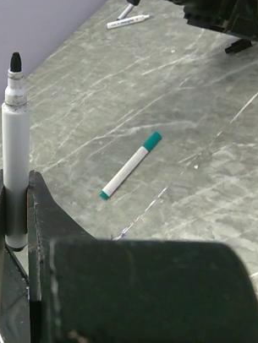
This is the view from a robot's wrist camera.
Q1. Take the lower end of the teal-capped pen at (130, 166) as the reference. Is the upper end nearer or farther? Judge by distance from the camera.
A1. farther

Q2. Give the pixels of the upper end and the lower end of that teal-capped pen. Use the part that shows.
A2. (159, 133) and (102, 197)

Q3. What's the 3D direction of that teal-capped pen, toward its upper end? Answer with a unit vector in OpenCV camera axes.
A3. (0.63, -0.73, 0.26)

